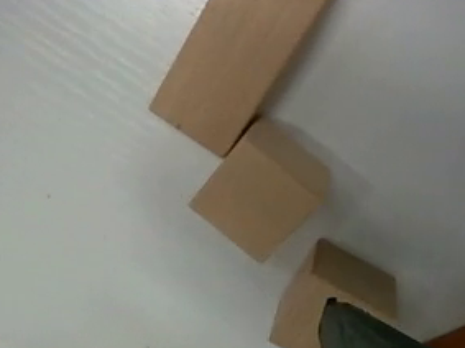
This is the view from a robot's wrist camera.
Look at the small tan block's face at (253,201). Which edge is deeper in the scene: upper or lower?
The lower edge
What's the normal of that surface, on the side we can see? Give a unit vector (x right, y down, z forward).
(-0.22, 0.28, -0.93)
